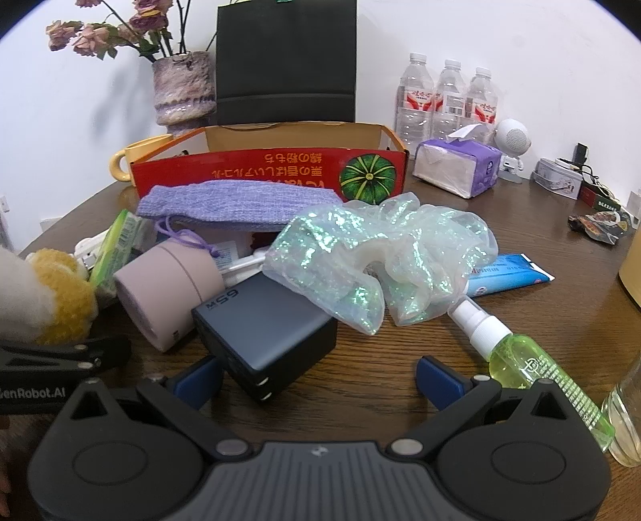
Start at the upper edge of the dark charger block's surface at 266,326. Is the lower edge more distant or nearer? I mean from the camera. Nearer.
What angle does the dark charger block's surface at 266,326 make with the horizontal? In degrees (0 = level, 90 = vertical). 2°.
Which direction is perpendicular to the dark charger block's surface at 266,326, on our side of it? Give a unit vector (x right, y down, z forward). x=0.02, y=-0.82, z=-0.57
